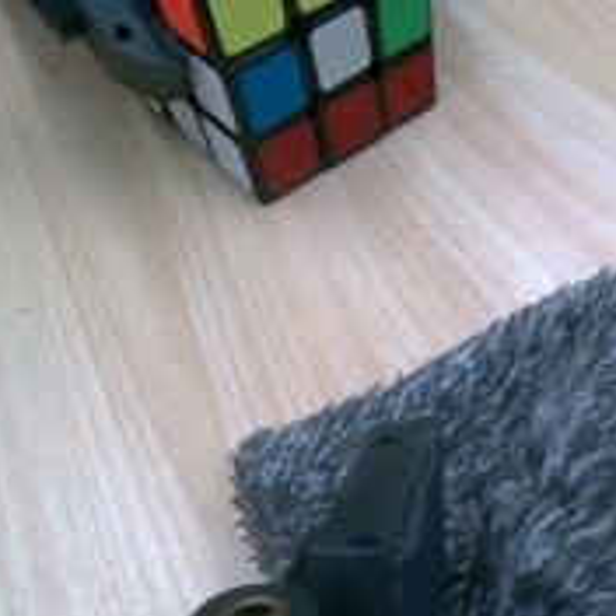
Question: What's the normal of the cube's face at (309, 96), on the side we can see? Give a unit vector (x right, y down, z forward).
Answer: x=0.56, y=0.56, z=-0.62

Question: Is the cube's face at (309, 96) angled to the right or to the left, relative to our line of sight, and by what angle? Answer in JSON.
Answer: {"direction": "right", "degrees": 37}

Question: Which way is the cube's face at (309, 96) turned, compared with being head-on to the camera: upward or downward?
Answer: Down

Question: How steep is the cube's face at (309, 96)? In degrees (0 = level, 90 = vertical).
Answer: 87 deg

